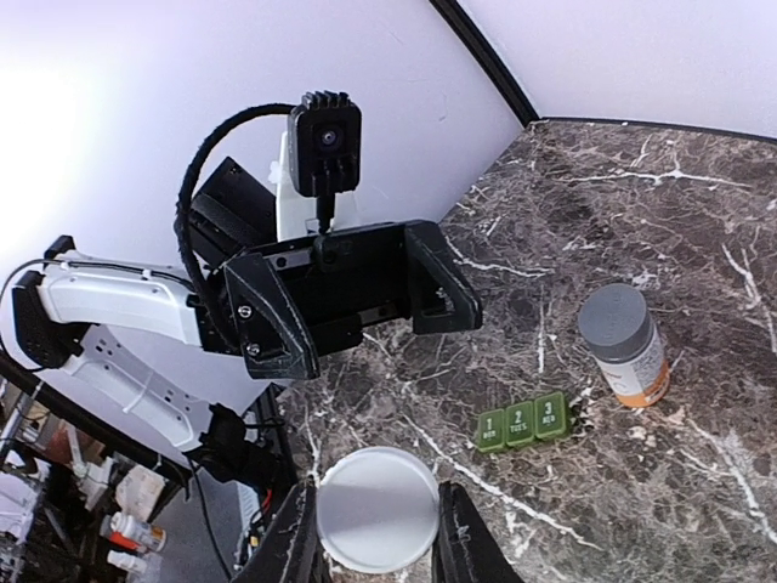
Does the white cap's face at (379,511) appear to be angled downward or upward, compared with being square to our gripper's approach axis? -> up
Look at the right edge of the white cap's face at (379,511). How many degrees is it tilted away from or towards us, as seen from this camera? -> 2 deg towards
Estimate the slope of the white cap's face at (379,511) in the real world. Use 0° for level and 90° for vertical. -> 48 deg
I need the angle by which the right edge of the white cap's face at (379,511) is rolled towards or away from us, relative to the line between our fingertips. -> 2 deg towards
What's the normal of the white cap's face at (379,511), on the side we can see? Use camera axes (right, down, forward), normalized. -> x=-0.02, y=-0.31, z=-0.95
